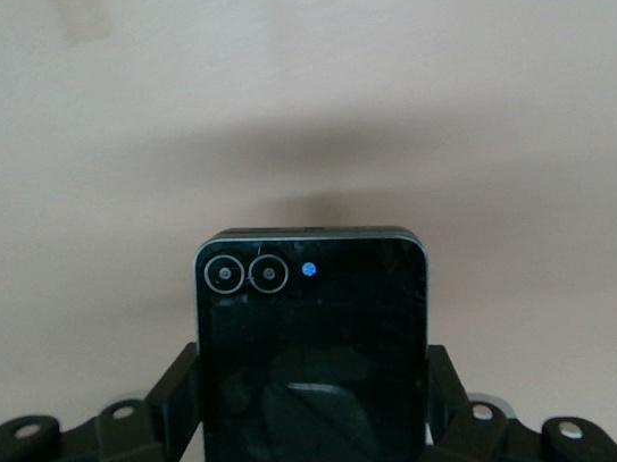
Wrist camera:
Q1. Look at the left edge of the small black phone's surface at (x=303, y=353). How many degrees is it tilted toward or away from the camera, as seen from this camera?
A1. 6° away

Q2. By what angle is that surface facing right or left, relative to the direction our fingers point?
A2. 0°

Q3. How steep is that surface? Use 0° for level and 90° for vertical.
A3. 11°

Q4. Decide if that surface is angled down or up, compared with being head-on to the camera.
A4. down

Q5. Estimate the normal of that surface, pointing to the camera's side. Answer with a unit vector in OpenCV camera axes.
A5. (-0.08, 0.16, -0.98)

